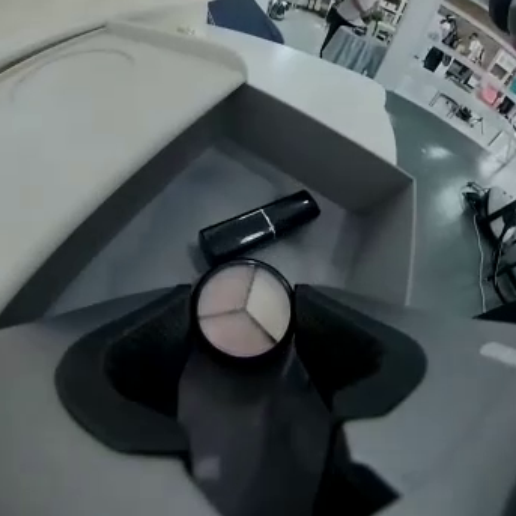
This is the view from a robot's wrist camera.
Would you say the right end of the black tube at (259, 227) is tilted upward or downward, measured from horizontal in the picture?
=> upward
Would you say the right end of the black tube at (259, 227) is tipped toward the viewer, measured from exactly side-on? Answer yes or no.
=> no
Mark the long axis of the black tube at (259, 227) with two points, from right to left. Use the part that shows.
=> (316, 202) and (200, 251)
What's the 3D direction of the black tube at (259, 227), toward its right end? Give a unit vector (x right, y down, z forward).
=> x=0.86, y=-0.40, z=0.31
